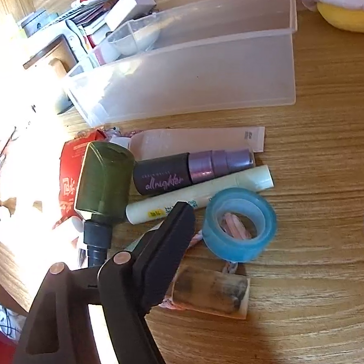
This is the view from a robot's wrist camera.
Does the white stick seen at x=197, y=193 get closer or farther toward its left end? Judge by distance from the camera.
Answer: Farther.
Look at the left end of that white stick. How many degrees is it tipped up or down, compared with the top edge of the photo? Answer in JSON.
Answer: {"direction": "down", "degrees": 18}
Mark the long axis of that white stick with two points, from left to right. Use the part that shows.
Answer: x=125, y=215 and x=269, y=170
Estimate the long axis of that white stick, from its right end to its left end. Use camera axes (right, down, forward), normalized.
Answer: (-0.91, 0.30, 0.29)
